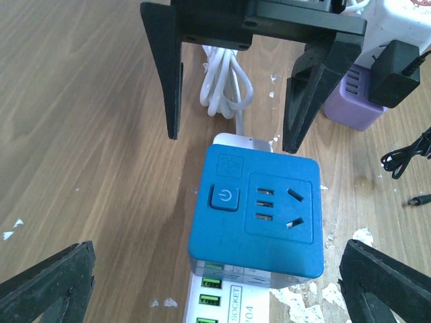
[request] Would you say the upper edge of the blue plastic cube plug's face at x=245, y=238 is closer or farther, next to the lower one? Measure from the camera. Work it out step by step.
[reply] Normal (right, down, forward): (0.06, -0.49, -0.87)
Result: Farther
